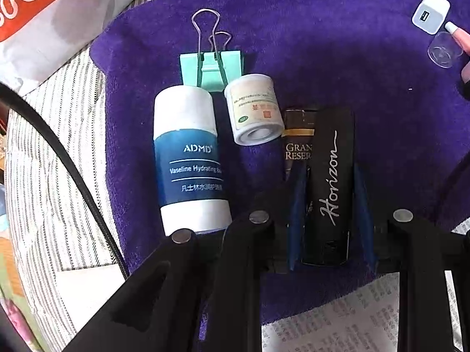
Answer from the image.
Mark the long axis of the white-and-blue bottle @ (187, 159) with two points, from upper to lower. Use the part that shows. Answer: (185, 85) and (198, 232)
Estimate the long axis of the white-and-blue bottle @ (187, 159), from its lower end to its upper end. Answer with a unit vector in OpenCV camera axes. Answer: x=-0.15, y=-0.96, z=0.22
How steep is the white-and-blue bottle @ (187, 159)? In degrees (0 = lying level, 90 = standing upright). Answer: 1°.
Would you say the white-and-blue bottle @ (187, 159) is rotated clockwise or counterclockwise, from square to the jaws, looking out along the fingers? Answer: CCW.
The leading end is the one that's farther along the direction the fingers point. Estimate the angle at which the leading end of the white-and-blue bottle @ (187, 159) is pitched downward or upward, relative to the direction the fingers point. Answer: 49° up.
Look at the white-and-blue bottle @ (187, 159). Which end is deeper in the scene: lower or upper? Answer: Upper.
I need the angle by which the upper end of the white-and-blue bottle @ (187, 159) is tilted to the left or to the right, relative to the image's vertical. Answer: 5° left.
